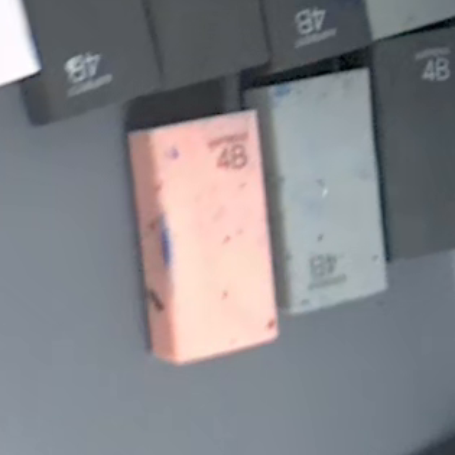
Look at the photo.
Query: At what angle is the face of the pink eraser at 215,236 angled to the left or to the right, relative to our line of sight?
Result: Right by 41°.
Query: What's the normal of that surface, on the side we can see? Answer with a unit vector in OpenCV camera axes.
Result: [0.66, 0.03, -0.75]
